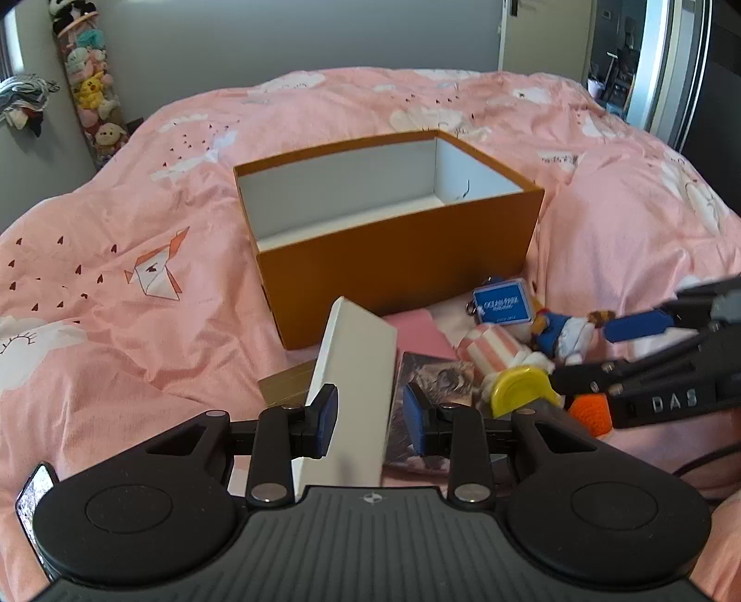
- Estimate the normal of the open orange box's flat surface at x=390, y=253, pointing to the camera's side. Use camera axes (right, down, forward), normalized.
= [0.40, 0.62, -0.68]
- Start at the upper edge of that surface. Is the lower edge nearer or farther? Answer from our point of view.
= farther
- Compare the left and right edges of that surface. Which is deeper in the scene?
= the right edge
